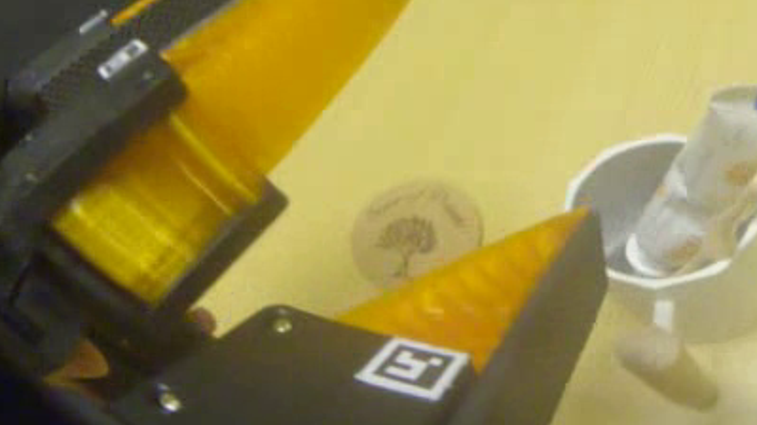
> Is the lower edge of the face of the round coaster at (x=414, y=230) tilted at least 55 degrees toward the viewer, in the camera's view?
No
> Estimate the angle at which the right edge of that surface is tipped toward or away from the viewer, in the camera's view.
Toward by 31 degrees
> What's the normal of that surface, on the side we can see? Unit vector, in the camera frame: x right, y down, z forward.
(-0.48, -0.50, -0.72)
